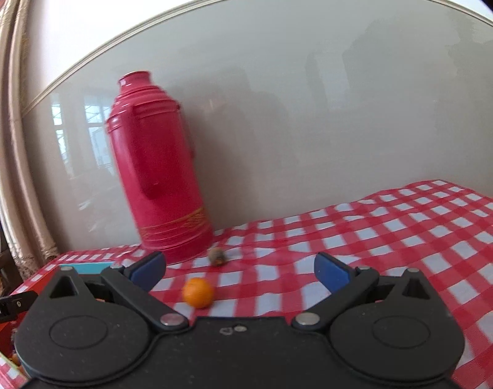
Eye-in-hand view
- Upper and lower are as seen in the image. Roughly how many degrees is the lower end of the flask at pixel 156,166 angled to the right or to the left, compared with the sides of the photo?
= Right by 16°
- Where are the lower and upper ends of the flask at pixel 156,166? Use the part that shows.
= 188,259 and 133,72
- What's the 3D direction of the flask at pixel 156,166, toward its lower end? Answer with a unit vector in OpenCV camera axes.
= x=0.23, y=0.94, z=0.27
